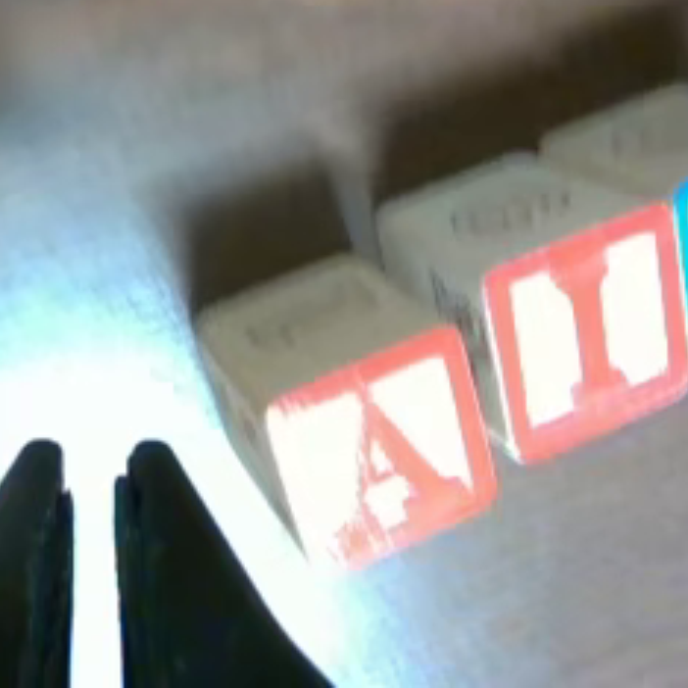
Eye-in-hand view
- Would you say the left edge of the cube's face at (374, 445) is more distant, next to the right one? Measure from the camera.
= No.
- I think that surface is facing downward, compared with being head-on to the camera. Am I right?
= Yes.
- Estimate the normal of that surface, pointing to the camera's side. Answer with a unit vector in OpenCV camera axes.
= (0.44, 0.39, -0.81)
